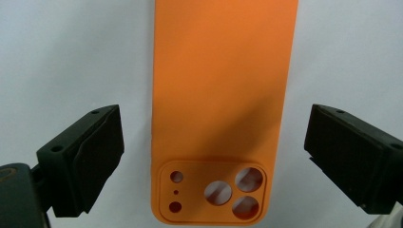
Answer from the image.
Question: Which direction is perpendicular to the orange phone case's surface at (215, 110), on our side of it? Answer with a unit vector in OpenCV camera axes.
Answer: [0.06, 0.18, -0.98]

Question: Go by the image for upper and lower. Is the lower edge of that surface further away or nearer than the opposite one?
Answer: further away

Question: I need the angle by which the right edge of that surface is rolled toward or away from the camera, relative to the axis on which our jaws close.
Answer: away by 4 degrees

